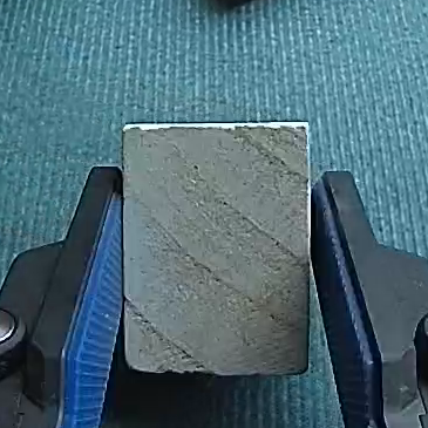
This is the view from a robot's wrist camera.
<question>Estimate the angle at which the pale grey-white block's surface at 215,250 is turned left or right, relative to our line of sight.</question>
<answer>4 degrees left</answer>
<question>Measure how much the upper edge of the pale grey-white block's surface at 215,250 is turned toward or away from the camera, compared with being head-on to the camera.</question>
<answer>6 degrees toward the camera</answer>
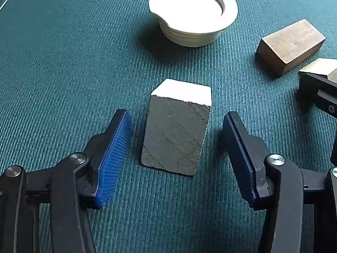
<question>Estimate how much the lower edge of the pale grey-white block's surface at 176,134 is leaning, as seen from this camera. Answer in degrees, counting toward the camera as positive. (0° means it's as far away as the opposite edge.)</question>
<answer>-24</answer>
